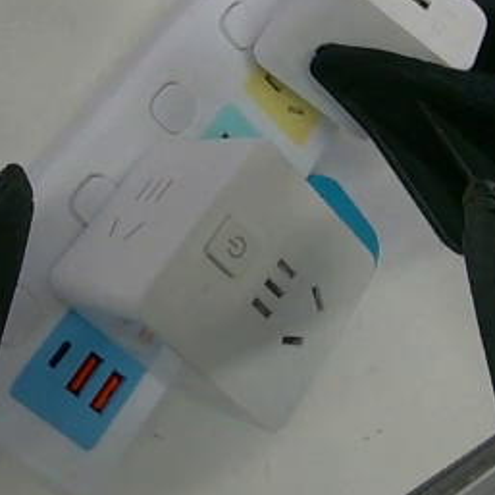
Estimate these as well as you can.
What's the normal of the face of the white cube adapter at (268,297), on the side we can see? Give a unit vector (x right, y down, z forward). x=0.55, y=0.08, z=-0.83
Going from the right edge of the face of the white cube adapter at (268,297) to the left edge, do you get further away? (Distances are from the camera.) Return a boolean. false
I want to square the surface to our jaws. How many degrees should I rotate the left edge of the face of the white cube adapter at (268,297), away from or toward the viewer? turn it 36 deg away from the viewer
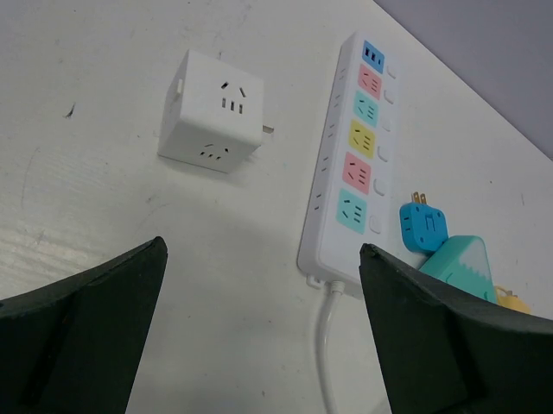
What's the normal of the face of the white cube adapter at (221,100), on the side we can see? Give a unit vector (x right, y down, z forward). x=0.50, y=-0.27, z=-0.82
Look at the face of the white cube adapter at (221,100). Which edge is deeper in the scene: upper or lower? the upper edge
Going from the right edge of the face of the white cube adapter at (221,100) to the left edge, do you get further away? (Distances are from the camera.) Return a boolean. false
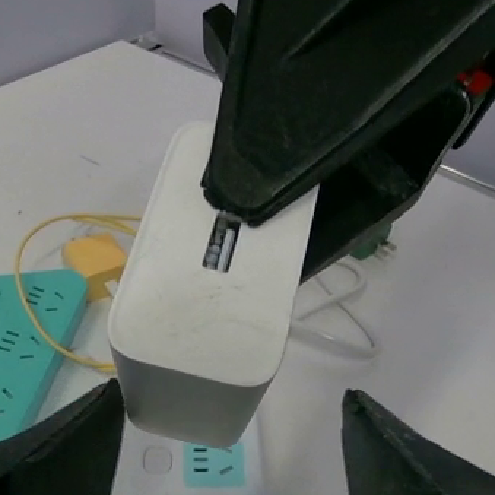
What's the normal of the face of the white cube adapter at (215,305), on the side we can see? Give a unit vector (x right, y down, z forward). x=0.11, y=-0.48, z=-0.87
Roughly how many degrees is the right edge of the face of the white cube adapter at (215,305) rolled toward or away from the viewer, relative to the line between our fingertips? 7 deg away from the viewer
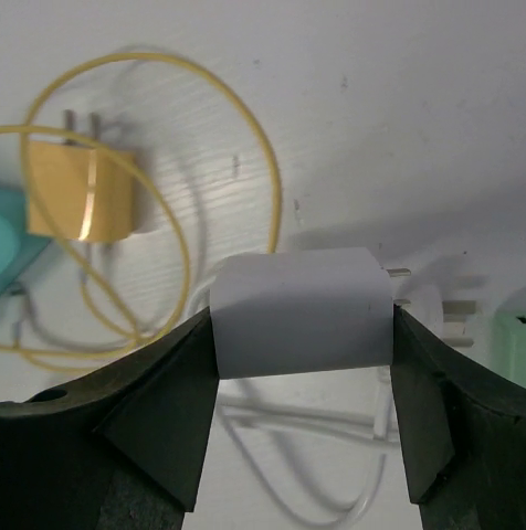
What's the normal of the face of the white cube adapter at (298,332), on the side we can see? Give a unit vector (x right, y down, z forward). x=-0.06, y=0.17, z=-0.98
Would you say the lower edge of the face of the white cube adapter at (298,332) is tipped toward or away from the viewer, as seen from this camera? away from the viewer
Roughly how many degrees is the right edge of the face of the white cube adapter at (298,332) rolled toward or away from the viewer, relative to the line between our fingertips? 5 deg away from the viewer
